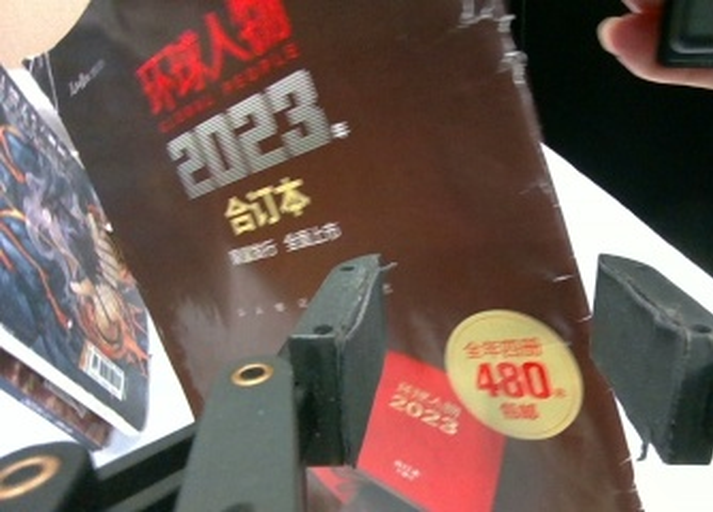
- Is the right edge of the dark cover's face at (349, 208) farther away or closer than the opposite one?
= closer
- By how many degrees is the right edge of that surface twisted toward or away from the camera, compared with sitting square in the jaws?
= toward the camera by 23 degrees
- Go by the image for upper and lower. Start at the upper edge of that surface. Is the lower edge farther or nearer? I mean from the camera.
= farther
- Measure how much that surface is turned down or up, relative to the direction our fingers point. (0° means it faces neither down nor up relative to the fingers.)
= down by 2 degrees
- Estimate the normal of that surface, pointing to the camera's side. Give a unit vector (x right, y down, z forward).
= (-0.56, 0.31, -0.77)
